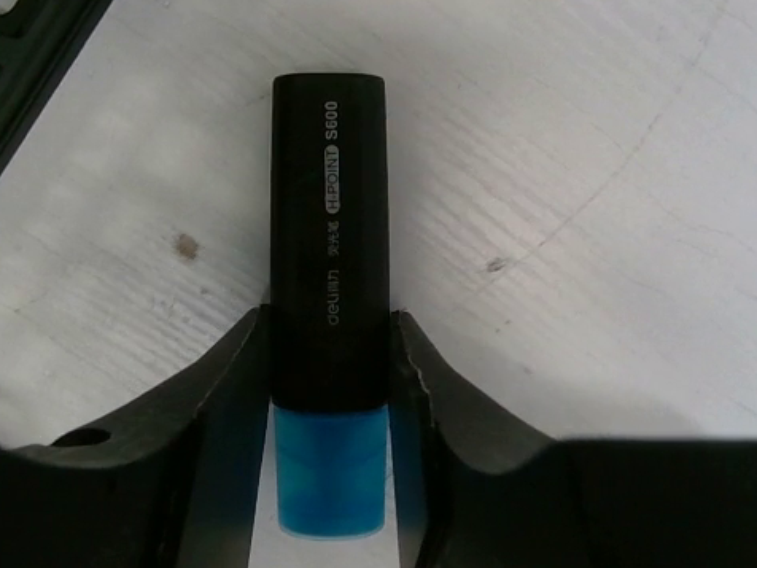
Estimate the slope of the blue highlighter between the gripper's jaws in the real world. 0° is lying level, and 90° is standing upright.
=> 5 degrees.
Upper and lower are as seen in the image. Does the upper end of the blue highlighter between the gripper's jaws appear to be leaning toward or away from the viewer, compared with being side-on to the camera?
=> Toward.
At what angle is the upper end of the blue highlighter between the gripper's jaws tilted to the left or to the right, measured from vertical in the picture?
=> Right by 1 degree.
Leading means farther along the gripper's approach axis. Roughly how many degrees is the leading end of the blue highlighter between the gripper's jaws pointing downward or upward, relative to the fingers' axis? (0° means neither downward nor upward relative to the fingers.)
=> Up by 45 degrees.
